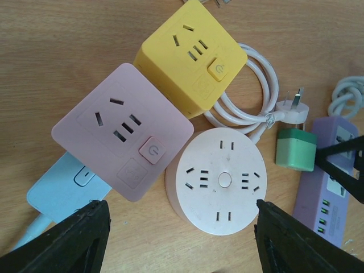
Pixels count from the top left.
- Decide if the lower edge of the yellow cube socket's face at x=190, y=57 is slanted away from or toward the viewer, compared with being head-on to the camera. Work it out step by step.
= Normal (right, down, forward): [0.36, -0.11, -0.92]
Result: toward the viewer
